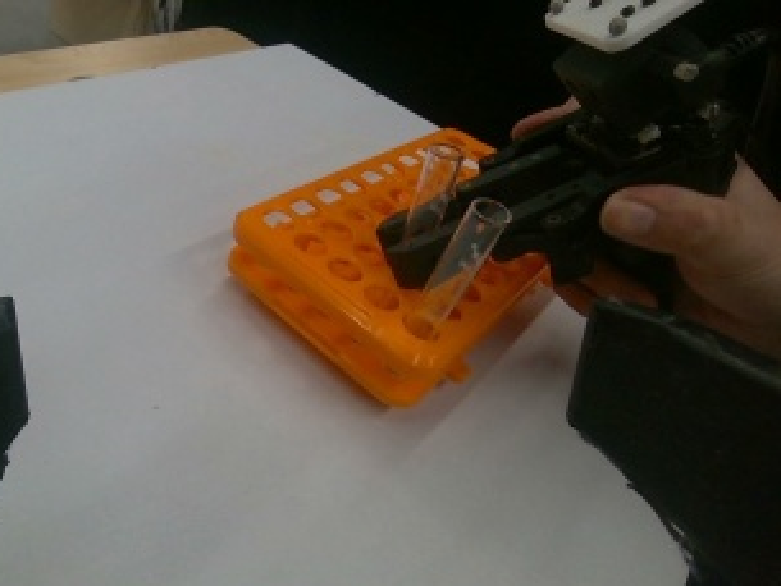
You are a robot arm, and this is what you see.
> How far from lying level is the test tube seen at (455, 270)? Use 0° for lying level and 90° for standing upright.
84 degrees.
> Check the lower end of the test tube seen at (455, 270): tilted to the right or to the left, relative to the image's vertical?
Left.
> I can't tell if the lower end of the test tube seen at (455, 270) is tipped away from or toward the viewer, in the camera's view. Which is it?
Away.
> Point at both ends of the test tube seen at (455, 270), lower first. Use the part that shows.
(415, 335) and (498, 202)
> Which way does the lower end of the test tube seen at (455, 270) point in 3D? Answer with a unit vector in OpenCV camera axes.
x=-0.33, y=0.66, z=0.68
